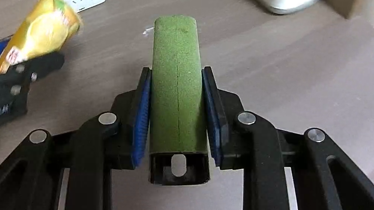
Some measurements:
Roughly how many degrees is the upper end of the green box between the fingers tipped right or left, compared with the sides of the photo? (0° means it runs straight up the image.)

0 degrees

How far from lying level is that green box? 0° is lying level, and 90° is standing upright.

5 degrees

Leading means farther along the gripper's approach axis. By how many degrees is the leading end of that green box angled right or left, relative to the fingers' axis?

1 degree right

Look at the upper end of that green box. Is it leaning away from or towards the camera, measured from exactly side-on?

away

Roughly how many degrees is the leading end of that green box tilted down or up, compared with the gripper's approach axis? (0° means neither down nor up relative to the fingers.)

33 degrees up

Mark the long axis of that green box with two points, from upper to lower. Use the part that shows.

(x=178, y=15) and (x=176, y=185)

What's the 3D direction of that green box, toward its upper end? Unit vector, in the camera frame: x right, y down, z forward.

[-0.02, -0.94, 0.35]

